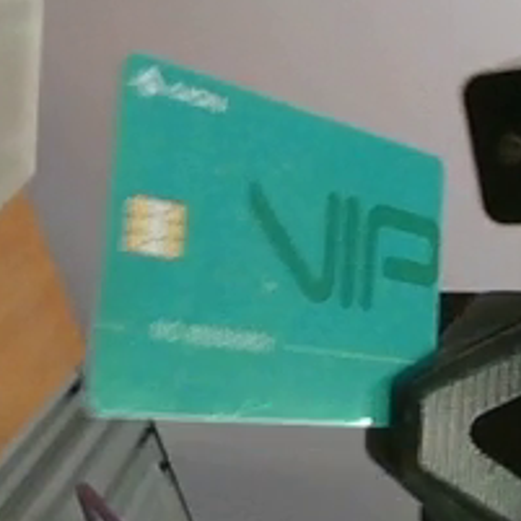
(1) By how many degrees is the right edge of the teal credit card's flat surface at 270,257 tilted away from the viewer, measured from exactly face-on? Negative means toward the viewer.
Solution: 46
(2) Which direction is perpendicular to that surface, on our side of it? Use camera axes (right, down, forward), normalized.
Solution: x=0.71, y=-0.01, z=-0.70
